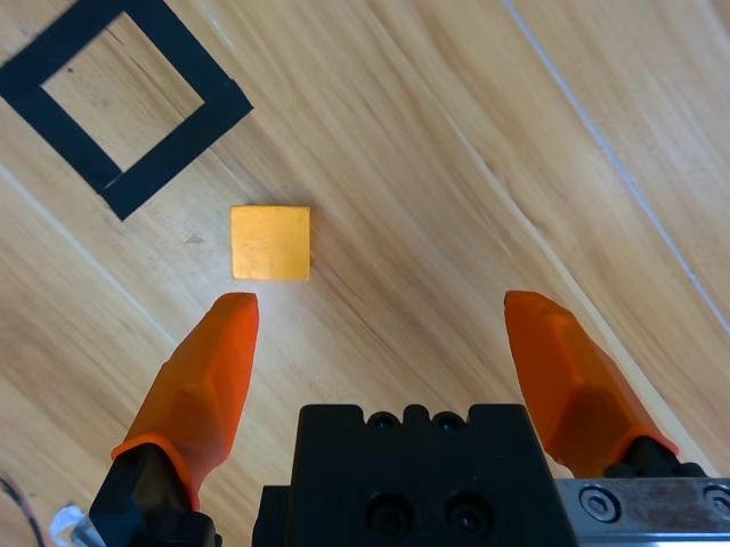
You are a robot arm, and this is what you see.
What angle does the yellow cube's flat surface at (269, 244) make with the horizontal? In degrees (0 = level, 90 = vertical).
7 degrees

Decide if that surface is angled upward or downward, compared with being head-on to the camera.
Down

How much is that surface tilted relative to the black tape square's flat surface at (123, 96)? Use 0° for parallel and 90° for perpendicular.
7 degrees

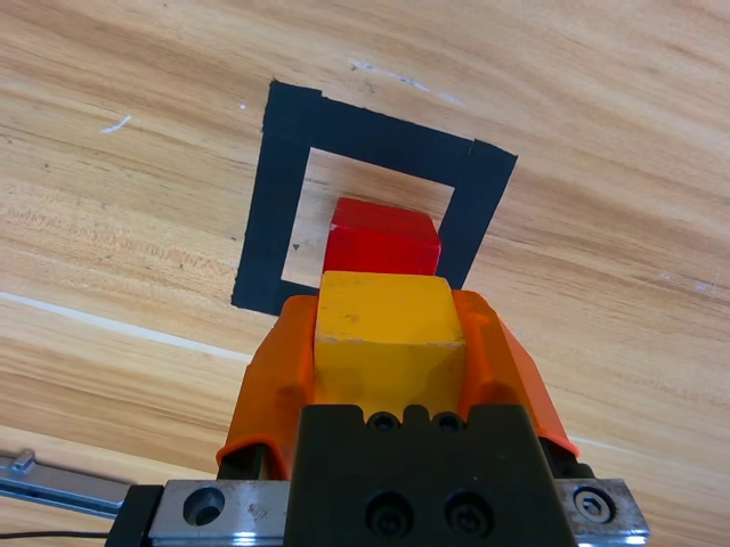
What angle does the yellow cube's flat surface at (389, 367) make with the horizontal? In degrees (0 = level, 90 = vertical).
3 degrees

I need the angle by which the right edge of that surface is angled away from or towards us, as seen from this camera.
5 degrees away

